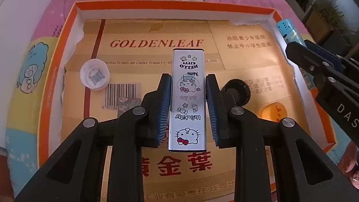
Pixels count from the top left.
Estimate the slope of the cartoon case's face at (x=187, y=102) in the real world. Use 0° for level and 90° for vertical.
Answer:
12 degrees.
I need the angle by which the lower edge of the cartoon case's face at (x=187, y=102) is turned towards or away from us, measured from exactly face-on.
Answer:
Towards by 12 degrees.
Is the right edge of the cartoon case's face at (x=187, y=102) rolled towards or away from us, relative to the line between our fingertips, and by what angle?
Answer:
0 degrees.
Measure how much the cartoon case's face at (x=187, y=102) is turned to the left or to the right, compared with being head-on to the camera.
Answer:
0 degrees.
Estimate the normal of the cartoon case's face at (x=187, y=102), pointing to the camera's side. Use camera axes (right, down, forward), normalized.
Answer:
[-0.04, -0.22, -0.97]
